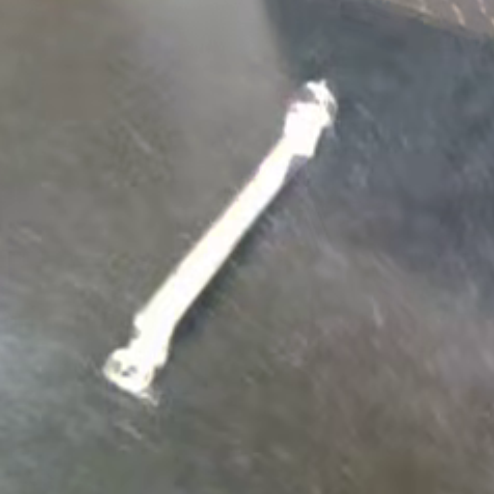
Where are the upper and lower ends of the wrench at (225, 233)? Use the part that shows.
(334, 91) and (110, 382)

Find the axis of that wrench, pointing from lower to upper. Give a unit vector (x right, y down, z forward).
[0.55, -0.76, 0.35]

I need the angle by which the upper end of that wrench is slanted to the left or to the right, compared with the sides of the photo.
Right by 38°

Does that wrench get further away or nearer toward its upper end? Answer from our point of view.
Further away

